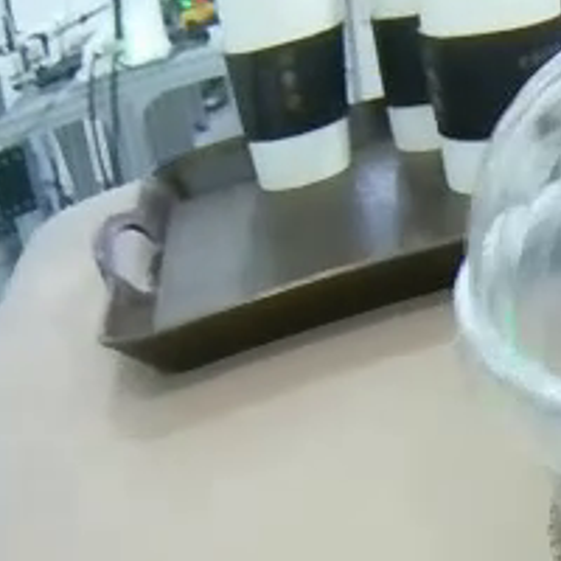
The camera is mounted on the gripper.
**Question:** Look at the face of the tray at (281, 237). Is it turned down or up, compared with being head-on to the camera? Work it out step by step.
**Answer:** Normal (right, down, forward): x=-0.25, y=-0.89, z=-0.38
Result: Up

